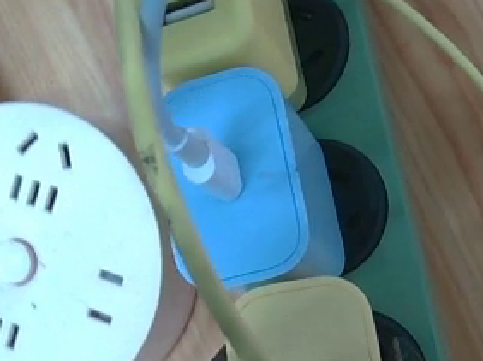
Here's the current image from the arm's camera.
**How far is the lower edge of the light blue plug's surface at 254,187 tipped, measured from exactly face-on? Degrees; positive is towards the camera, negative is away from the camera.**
12

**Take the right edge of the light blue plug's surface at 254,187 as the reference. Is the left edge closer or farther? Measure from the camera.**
Farther.

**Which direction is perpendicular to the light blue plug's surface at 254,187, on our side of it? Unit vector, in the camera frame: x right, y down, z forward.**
(-0.19, -0.21, -0.96)

